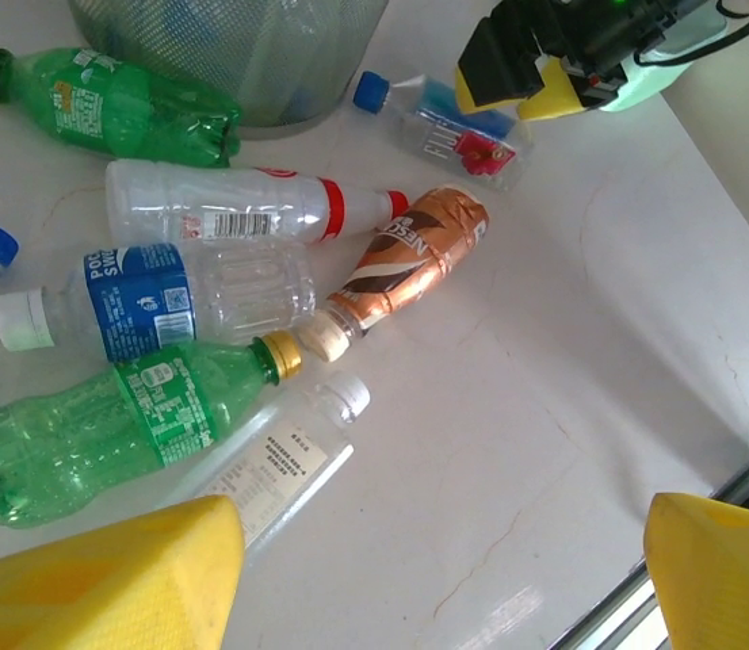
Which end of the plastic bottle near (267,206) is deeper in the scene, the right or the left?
Right.
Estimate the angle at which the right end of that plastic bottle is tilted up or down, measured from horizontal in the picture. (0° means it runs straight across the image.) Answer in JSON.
{"direction": "down", "degrees": 2}
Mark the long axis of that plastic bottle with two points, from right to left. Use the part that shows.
(406,211) and (106,201)
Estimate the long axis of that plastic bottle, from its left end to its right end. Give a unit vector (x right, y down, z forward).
(0.84, -0.10, 0.53)
